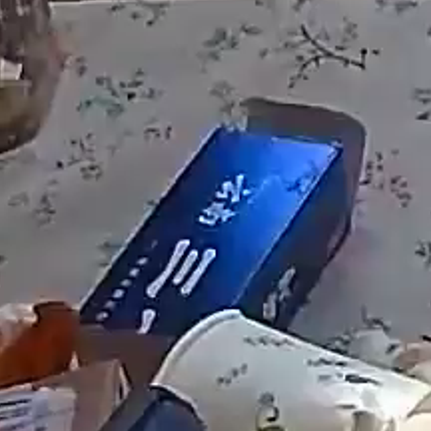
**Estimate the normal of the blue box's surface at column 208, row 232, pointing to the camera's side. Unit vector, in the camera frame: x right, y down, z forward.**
x=-0.25, y=-0.76, z=-0.60

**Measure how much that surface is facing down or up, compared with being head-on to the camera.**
Up by 51 degrees

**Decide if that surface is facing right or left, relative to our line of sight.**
Left

